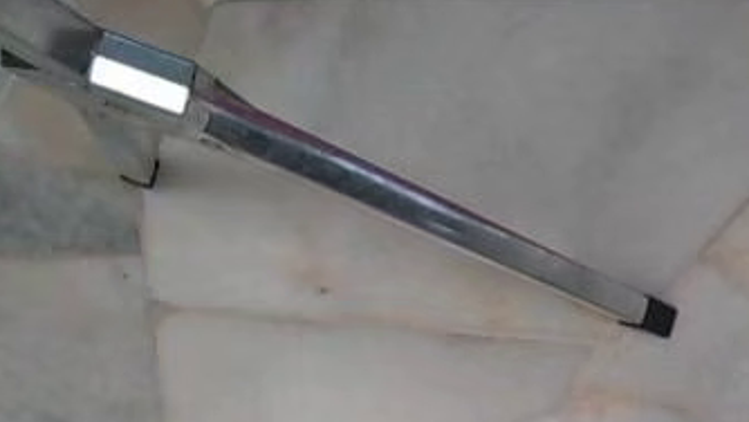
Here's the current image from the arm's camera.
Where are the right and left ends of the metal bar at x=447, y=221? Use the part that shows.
x=672, y=327 and x=196, y=103
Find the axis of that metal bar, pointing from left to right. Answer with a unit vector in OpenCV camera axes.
(0.78, 0.33, 0.53)
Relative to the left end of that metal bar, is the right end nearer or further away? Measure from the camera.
Further away.
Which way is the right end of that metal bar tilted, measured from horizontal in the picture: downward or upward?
Downward.
